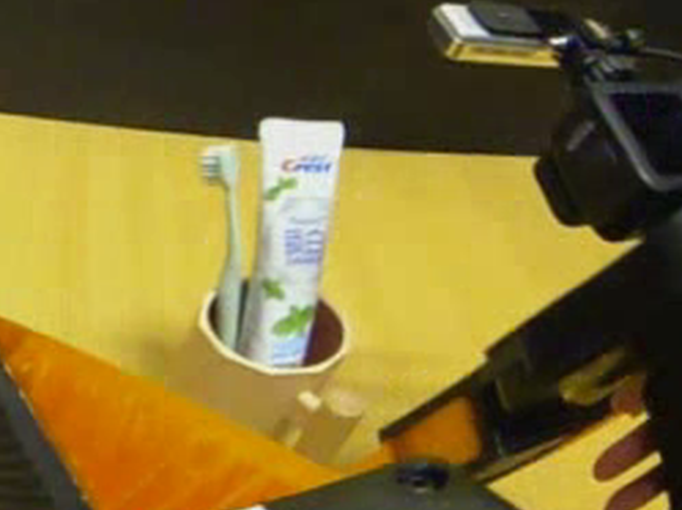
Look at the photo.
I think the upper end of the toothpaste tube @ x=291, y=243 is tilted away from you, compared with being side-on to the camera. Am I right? no
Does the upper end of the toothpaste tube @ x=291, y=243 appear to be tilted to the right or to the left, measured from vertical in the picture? right
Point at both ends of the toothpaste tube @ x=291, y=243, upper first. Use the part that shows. x=304, y=119 and x=269, y=366
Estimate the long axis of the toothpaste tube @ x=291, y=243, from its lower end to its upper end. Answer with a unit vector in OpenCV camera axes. (0.09, -0.97, -0.21)
